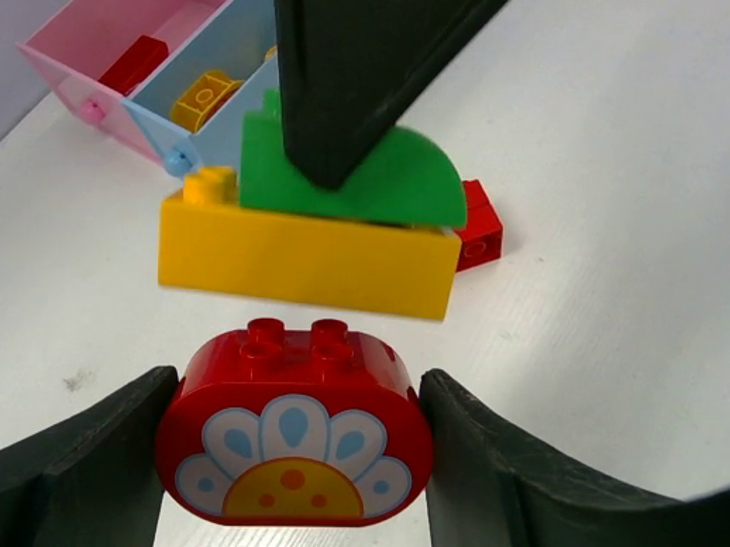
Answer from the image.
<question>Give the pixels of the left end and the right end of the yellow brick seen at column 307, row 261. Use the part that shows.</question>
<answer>column 157, row 242 and column 454, row 280</answer>
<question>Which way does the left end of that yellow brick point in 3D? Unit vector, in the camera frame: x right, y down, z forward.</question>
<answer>(-0.99, -0.13, -0.09)</answer>
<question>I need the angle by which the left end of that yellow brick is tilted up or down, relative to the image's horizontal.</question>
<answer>up by 7°</answer>
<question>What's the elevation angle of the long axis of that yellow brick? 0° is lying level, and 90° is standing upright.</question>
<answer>18°</answer>
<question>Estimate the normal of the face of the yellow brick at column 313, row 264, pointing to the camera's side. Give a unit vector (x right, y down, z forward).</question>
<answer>(0.06, 0.23, -0.97)</answer>
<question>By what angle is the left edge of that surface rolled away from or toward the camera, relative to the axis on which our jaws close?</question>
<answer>away from the camera by 2°</answer>
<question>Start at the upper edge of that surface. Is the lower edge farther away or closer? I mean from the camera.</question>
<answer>farther away</answer>
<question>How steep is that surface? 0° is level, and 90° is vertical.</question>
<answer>47°</answer>
